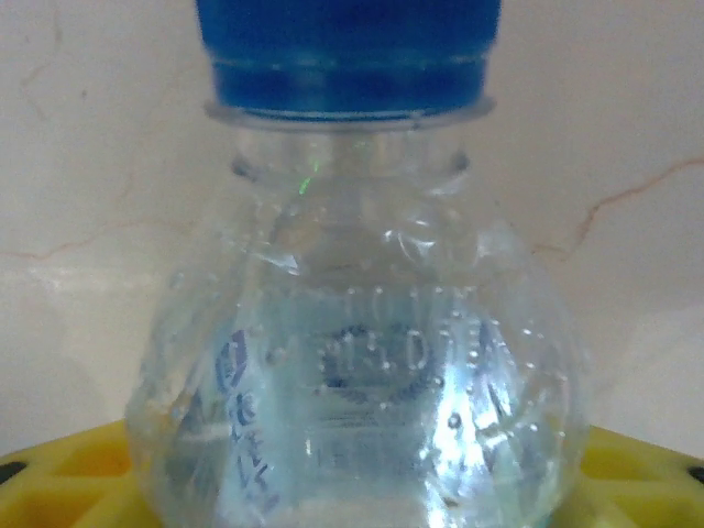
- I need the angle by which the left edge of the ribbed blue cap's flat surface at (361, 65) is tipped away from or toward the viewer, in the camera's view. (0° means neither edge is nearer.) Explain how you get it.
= Normal (right, down, forward): [0.05, 0.46, -0.89]
Result: 4° toward the viewer.
